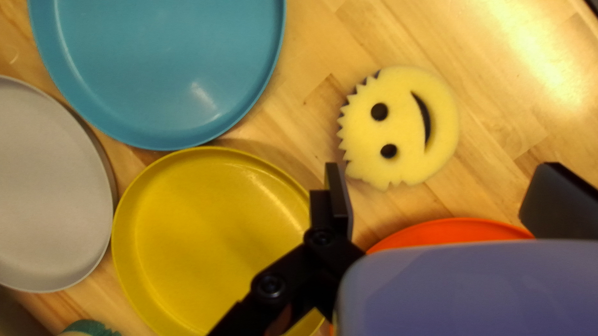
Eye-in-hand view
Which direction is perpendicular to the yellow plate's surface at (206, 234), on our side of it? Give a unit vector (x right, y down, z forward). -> x=-0.15, y=0.23, z=-0.96
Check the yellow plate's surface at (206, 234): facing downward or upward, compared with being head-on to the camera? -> down
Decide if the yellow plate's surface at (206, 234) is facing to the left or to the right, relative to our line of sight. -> left
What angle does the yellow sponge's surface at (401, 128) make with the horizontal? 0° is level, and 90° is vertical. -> 1 degree
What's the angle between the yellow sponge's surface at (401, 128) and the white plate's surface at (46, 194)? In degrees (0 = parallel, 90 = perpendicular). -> 0 degrees
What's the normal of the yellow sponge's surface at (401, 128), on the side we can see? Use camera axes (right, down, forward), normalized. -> x=-0.15, y=0.22, z=-0.96
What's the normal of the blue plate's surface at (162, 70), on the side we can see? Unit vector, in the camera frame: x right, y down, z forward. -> x=-0.15, y=0.23, z=-0.96
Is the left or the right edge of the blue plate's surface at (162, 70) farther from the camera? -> left
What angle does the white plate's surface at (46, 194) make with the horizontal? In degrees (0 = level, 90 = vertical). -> 0 degrees
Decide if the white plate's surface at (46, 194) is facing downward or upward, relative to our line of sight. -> down
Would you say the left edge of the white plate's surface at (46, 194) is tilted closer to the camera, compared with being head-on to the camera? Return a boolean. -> false
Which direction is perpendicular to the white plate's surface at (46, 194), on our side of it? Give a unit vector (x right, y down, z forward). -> x=-0.15, y=0.23, z=-0.96
